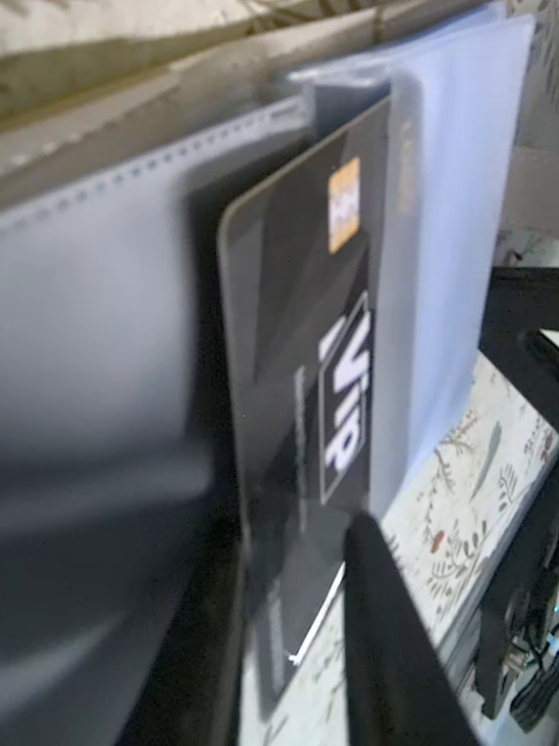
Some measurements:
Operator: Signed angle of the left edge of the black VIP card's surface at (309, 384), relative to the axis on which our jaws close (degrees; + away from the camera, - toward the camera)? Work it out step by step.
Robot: Normal (right, down, forward): (0.81, 0.34, -0.48)
Line between the fingertips: (1.00, 0.00, -0.01)
Result: -54
